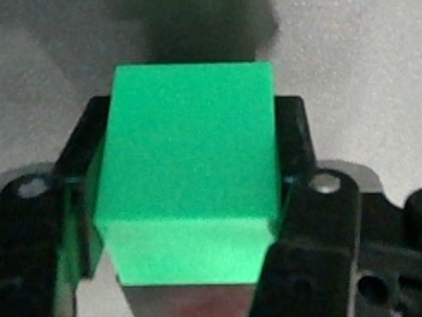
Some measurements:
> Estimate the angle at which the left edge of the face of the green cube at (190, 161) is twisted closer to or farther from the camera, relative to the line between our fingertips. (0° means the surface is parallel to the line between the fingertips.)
2 deg closer
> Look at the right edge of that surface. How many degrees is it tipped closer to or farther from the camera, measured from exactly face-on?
3 deg closer
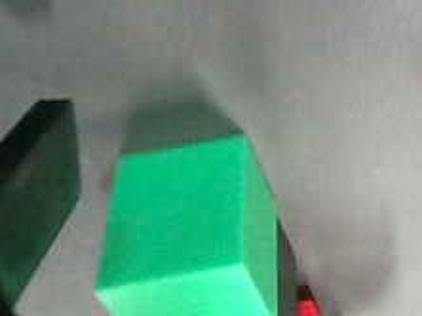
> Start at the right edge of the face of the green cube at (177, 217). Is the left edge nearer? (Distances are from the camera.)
no
